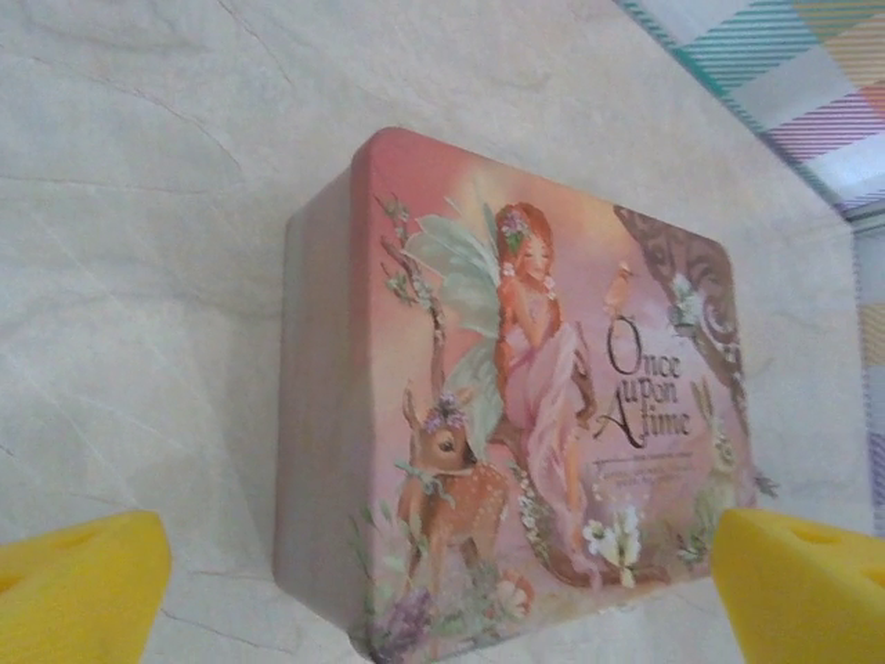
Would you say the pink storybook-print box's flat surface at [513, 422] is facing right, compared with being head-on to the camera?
Yes.

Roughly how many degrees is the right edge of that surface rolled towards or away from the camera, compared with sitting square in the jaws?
Away from the camera by 36 deg.

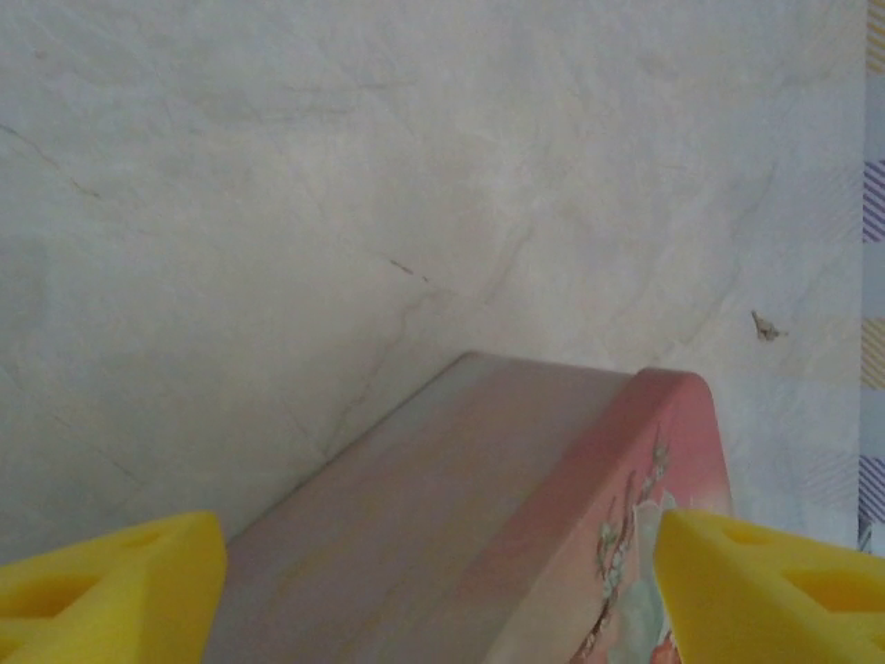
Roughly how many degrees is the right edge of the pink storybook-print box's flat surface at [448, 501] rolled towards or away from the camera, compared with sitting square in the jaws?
Towards the camera by 20 deg.

